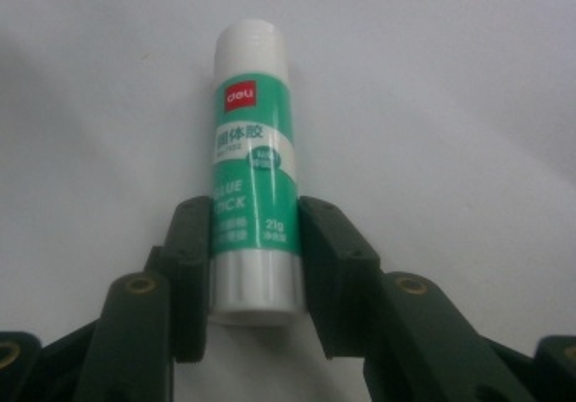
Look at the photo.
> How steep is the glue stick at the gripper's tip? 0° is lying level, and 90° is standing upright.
1 degree
